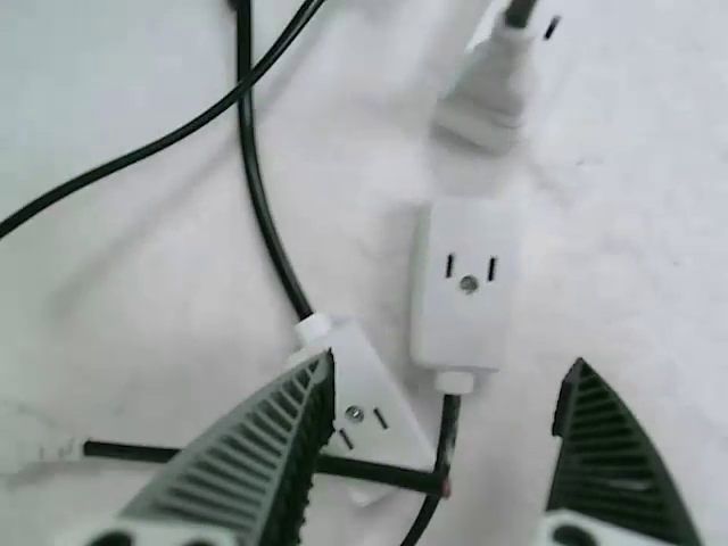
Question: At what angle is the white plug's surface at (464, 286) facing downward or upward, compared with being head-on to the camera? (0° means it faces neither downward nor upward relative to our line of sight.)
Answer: down by 9°

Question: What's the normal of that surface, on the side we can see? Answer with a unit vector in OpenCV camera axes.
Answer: x=-0.01, y=0.14, z=-0.99

